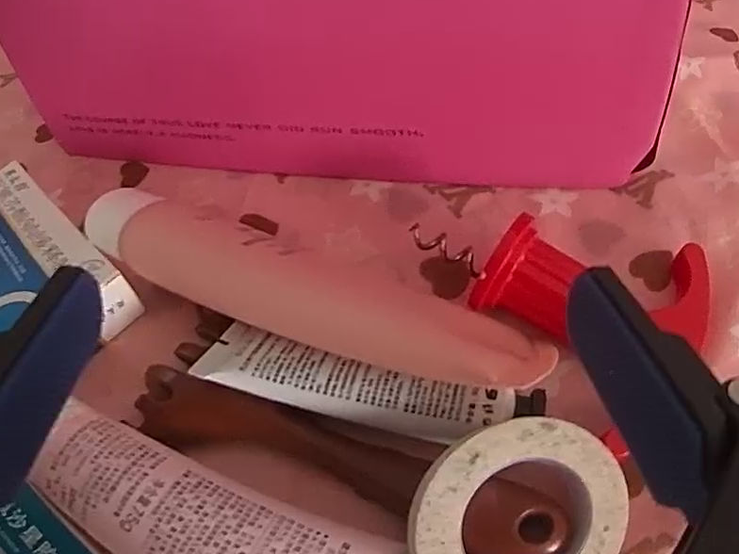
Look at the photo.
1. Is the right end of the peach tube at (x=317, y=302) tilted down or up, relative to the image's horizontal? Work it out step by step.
Ends: right (x=552, y=374); left (x=90, y=208)
Result: down
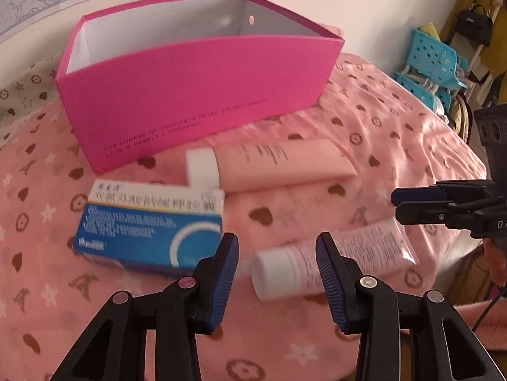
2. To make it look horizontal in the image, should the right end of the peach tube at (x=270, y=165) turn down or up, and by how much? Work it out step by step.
Ends: right (x=355, y=158); left (x=186, y=173)
Result: turn it 5 degrees down
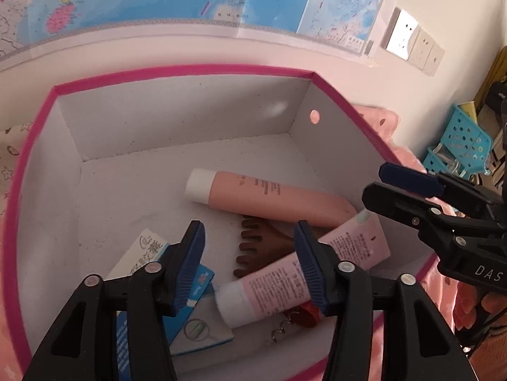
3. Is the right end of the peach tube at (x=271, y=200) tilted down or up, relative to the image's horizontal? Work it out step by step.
Ends: right (x=355, y=216); left (x=187, y=182)
Result: down
